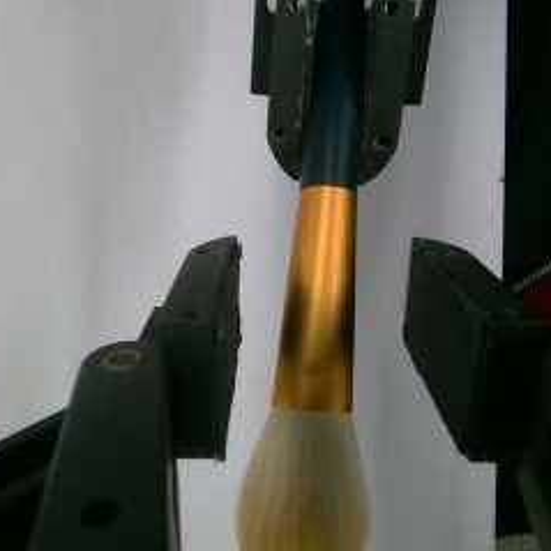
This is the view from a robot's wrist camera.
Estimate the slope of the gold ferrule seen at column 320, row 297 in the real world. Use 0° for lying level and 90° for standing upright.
9 degrees.
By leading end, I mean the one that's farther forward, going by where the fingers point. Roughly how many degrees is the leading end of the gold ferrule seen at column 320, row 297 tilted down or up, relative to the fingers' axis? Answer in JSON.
{"direction": "up", "degrees": 65}
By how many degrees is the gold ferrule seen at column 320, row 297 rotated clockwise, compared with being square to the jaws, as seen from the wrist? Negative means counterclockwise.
6
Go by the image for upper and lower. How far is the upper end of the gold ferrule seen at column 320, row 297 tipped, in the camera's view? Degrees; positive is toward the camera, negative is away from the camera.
-5
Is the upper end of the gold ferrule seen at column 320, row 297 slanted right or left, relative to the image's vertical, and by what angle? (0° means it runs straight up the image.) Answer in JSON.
{"direction": "right", "degrees": 5}
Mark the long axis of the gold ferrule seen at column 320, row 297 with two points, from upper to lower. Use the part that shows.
column 330, row 185 and column 310, row 410
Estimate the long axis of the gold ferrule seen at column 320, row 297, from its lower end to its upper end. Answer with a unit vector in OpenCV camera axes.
[0.10, -0.99, 0.13]
